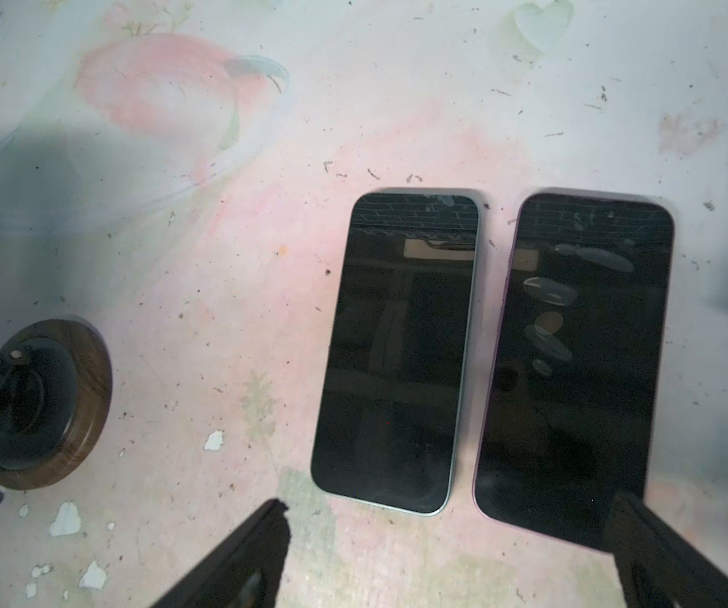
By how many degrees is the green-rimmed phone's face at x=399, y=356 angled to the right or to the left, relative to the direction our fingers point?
Left by 13°

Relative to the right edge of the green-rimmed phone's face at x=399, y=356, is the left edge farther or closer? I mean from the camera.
Farther

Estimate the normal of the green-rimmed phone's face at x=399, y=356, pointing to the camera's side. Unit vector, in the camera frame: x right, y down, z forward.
x=-0.39, y=-0.20, z=-0.90

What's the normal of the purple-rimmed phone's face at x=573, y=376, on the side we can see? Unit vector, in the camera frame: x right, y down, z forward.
x=-0.39, y=-0.19, z=-0.90

